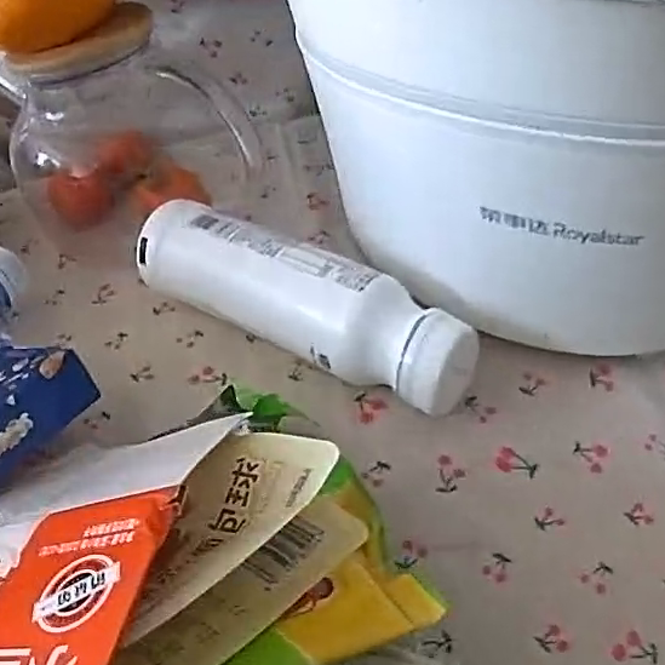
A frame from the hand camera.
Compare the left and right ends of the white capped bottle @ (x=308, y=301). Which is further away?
Left
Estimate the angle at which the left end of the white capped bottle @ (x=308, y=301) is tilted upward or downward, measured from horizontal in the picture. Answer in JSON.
{"direction": "up", "degrees": 26}
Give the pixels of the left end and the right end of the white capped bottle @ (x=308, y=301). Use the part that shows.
(x=140, y=227) and (x=469, y=387)
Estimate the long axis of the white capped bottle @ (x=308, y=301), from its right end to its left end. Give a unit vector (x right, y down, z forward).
[-0.80, -0.39, 0.45]
